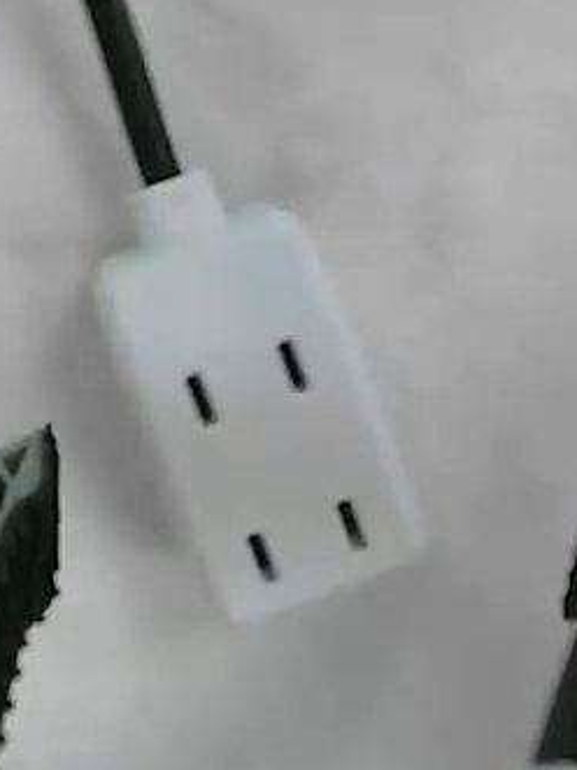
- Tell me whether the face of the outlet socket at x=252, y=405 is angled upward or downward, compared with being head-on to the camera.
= Downward.
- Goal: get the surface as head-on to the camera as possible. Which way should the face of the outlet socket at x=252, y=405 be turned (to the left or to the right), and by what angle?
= Turn it to the left by 9 deg.
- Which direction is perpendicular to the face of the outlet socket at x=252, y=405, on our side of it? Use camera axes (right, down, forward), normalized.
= (0.19, 0.33, -0.92)
